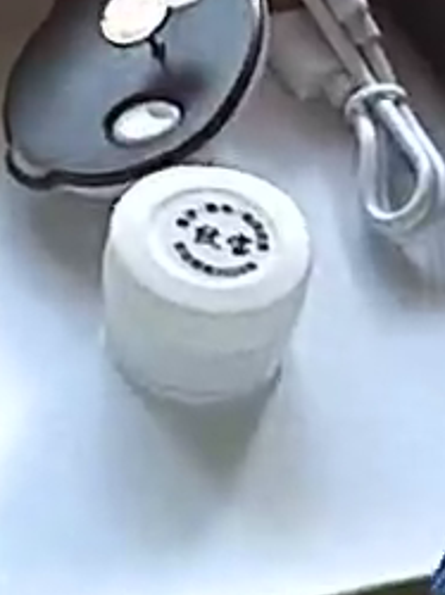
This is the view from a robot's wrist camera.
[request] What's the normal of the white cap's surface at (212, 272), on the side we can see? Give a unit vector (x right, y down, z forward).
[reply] (0.15, -0.64, -0.76)
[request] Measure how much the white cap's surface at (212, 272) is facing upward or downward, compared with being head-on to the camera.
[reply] 41° up
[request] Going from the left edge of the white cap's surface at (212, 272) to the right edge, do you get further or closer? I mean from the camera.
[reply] Further
